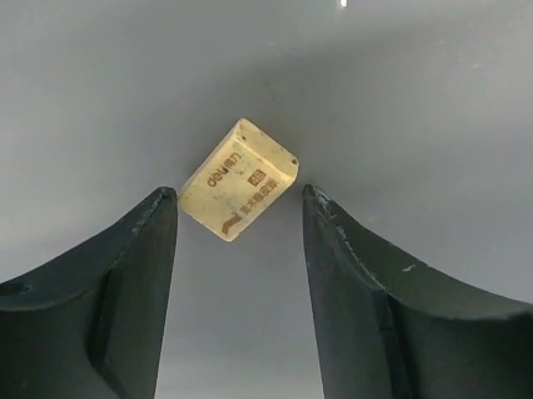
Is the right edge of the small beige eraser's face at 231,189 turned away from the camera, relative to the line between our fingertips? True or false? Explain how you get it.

Normal (right, down, forward): x=-0.14, y=0.56, z=-0.81
Line between the fingertips: x=1.00, y=-0.01, z=0.04
Result: false

